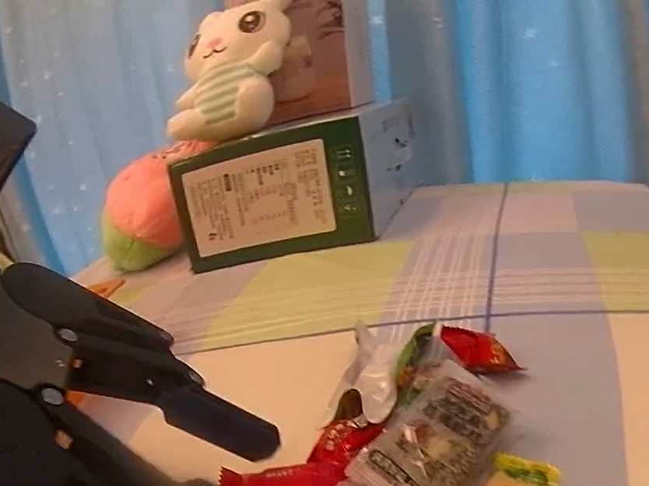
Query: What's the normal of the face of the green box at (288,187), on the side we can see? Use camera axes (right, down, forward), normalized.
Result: [-0.29, 0.29, -0.91]
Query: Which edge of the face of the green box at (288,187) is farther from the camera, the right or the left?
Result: left
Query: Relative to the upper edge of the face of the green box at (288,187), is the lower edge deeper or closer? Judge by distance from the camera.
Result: deeper
